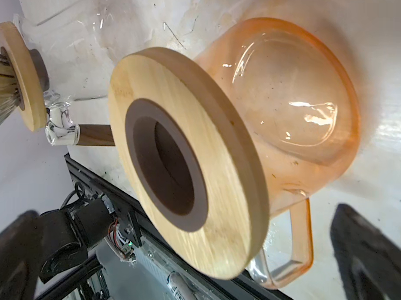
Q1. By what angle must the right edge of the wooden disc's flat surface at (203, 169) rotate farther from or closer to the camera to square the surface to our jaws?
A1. turn it 49 deg farther from the camera

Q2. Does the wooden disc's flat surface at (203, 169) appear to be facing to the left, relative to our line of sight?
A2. yes

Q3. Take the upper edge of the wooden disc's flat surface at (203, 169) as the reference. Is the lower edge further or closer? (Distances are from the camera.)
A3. further

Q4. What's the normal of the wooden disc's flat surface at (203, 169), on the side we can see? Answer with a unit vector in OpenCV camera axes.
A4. (-0.72, 0.45, -0.52)

